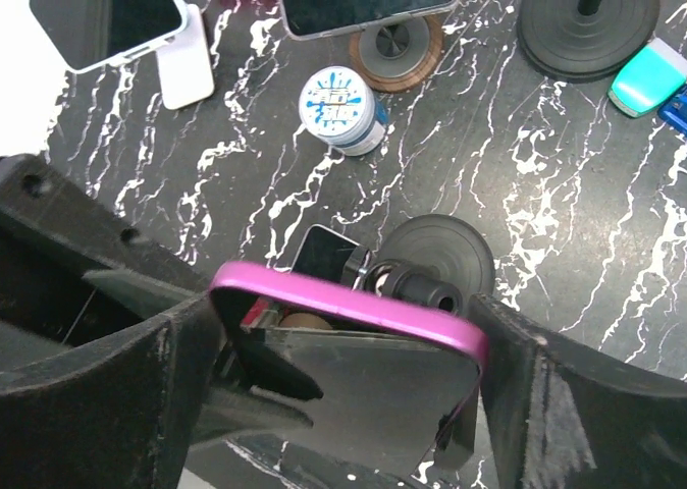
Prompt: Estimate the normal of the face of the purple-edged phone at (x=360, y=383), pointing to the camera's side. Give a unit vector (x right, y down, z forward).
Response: x=-0.24, y=0.70, z=-0.67

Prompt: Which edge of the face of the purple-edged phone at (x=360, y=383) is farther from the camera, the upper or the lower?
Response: Lower.

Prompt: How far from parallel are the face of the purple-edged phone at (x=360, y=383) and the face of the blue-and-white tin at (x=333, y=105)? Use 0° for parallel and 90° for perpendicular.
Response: 46°.

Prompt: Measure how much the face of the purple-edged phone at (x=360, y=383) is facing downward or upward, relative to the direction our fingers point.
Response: 3° up.

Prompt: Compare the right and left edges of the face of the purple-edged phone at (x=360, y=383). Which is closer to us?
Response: Right.

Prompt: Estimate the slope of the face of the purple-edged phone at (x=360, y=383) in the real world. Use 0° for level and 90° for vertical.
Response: 46°.

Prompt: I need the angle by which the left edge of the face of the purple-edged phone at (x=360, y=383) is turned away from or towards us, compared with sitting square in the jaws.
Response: 13° away.

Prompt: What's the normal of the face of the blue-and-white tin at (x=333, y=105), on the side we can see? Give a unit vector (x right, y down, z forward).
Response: x=-0.35, y=-0.01, z=-0.94

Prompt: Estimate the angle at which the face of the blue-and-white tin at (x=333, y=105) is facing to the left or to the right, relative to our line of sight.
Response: 22° left.

